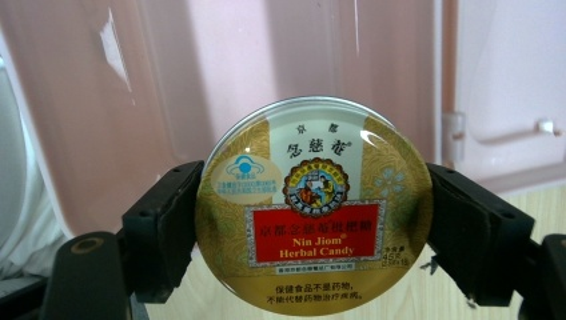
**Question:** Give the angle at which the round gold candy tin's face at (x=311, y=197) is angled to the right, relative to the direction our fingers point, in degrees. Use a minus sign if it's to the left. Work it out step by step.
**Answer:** Normal (right, down, forward): (0.06, 0.30, -0.95)
Fingers: (-0.01, -0.30, 0.96)
Result: 3

